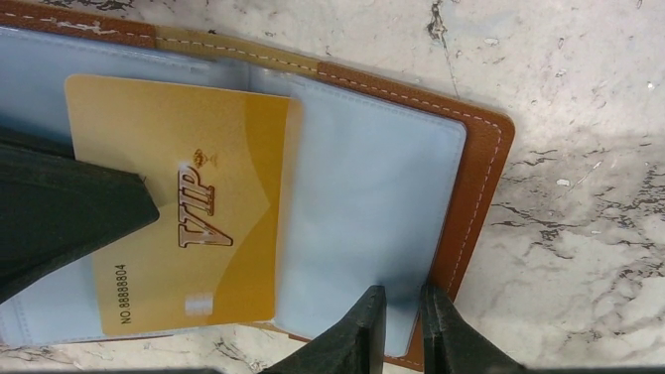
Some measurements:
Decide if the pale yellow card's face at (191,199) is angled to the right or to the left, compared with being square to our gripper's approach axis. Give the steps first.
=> Normal (right, down, forward): [0.31, 0.44, -0.84]
Fingers: [0.13, -0.68, 0.72]
Result: right
